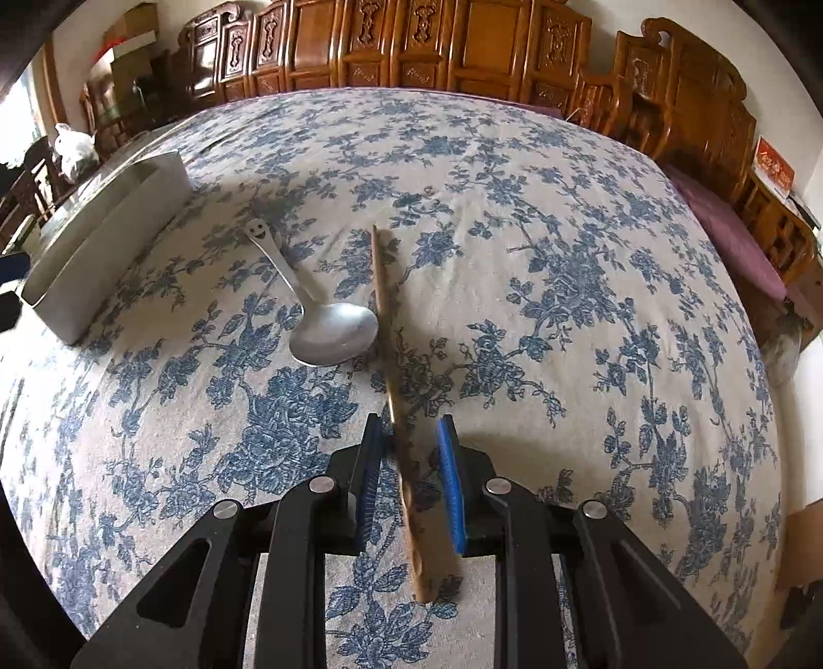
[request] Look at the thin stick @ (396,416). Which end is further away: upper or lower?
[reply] upper
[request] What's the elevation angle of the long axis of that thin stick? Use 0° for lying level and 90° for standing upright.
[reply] 0 deg
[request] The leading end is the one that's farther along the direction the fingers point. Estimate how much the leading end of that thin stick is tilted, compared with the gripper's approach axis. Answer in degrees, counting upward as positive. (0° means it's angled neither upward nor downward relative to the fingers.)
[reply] 43
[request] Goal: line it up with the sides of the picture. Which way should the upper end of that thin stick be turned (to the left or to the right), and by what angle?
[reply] turn it right by 8 deg
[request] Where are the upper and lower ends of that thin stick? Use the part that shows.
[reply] (374,226) and (424,603)
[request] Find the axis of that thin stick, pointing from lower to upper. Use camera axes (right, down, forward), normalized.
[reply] (-0.14, -0.82, 0.55)
